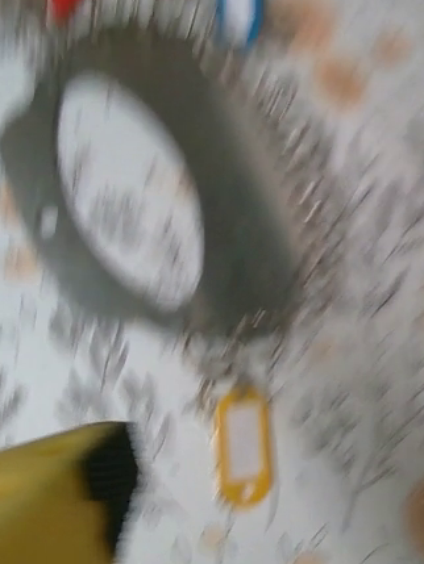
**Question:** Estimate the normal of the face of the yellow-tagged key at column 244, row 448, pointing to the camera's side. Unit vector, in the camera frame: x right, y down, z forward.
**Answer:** [-0.01, -0.17, -0.99]

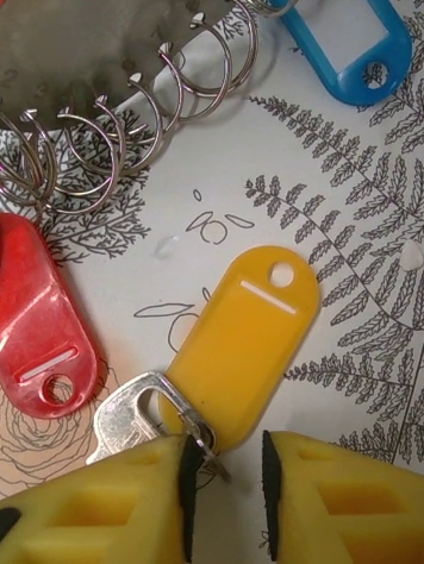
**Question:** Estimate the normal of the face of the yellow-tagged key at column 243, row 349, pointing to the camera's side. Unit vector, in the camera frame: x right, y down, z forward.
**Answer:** [0.00, -0.16, -0.99]

